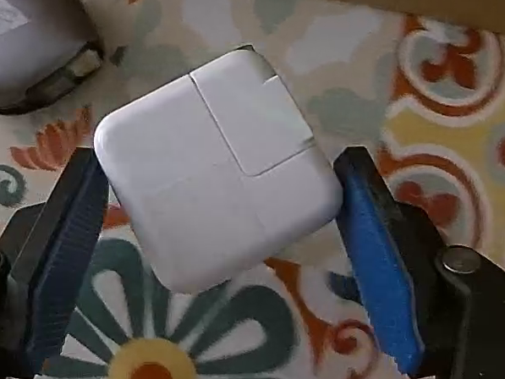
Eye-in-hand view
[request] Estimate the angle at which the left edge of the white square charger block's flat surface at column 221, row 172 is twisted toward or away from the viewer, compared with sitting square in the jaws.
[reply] Away by 3 degrees.
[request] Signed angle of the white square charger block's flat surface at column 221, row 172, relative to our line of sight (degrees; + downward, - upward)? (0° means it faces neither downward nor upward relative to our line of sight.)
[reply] -5
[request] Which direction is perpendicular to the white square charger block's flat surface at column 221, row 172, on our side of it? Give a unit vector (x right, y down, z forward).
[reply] [0.01, -0.06, -1.00]
